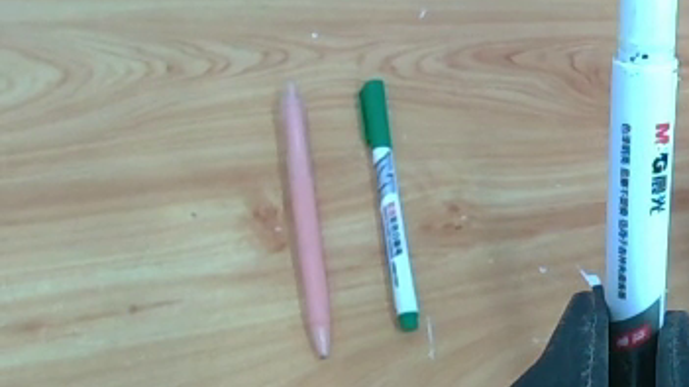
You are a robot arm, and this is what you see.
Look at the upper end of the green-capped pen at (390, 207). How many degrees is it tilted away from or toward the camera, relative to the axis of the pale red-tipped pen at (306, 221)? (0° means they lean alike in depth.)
Away from the camera by 3°.
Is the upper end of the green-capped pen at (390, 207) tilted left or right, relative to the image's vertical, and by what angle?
Left by 10°.
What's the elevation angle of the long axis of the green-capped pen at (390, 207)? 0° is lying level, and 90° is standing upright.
1°.
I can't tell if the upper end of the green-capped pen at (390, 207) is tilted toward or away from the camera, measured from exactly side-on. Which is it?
Away from the camera.
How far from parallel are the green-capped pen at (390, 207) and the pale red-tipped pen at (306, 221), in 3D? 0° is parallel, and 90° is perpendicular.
3°.
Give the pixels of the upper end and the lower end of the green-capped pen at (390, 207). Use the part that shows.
(368, 80) and (411, 331)
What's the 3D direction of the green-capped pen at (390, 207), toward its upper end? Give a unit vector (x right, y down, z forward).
x=-0.12, y=-0.89, z=0.44
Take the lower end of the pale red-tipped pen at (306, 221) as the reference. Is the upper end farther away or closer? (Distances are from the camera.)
Farther away.
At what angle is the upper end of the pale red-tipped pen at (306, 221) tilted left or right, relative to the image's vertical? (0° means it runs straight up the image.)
Left by 7°.
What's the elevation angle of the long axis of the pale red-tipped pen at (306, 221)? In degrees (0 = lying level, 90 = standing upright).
3°.
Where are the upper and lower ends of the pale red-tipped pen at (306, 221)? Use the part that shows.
(289, 83) and (322, 357)
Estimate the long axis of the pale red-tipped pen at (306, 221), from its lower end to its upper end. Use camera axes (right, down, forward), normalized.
x=-0.11, y=-0.91, z=0.39
